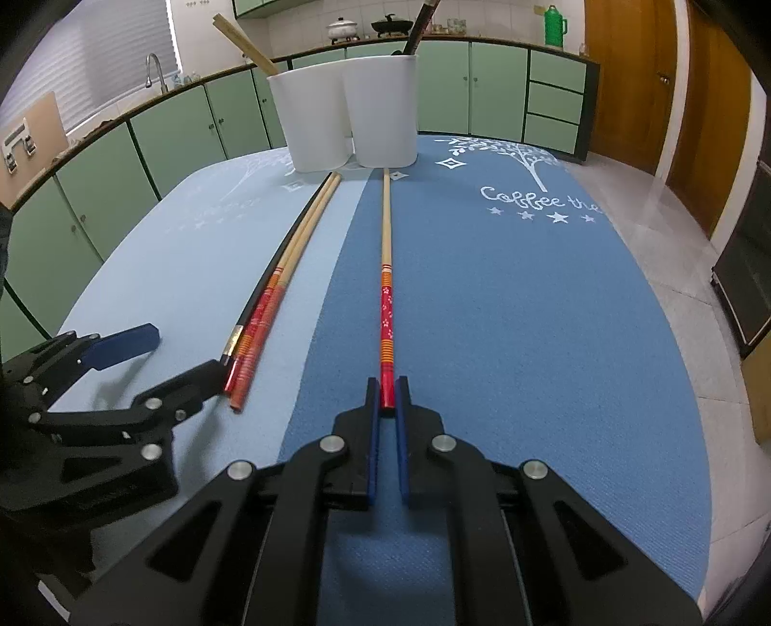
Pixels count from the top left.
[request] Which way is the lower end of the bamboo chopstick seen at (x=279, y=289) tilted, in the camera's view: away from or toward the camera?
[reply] toward
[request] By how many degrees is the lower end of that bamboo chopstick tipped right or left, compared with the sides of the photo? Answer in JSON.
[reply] {"direction": "left", "degrees": 24}
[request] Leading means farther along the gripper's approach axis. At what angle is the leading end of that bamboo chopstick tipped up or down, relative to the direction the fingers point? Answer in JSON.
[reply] {"direction": "up", "degrees": 37}
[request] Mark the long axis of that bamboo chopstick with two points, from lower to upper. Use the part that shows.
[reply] (x=233, y=411) and (x=339, y=174)
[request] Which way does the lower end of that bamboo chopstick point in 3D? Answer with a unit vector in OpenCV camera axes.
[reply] (-0.11, 0.78, -0.61)
